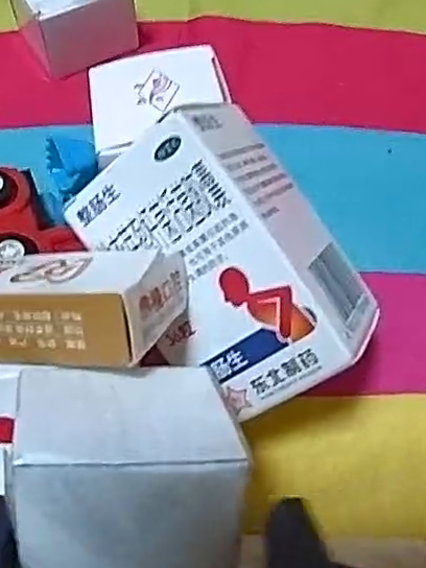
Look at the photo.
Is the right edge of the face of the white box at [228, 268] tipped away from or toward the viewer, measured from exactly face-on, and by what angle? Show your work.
Normal (right, down, forward): [-0.14, 0.22, -0.96]
Result: Toward by 7 degrees.
